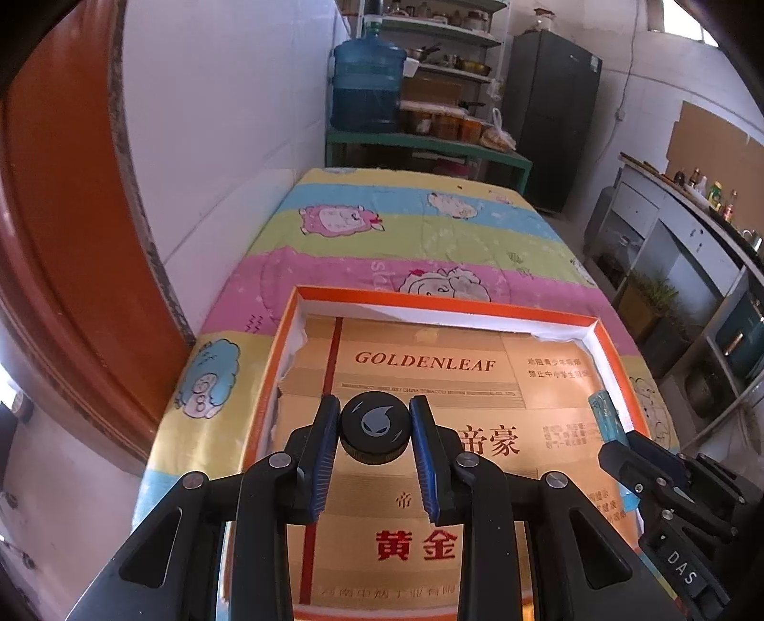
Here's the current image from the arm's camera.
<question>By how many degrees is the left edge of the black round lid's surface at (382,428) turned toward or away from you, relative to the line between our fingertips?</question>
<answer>toward by 2°</answer>
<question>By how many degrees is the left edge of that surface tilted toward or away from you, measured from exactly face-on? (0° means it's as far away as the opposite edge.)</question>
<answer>toward by 4°</answer>
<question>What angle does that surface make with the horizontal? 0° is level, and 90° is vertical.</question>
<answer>12°</answer>
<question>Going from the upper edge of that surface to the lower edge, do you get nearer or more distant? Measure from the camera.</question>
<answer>nearer</answer>
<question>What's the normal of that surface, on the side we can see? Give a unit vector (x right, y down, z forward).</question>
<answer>[0.07, -0.57, -0.82]</answer>
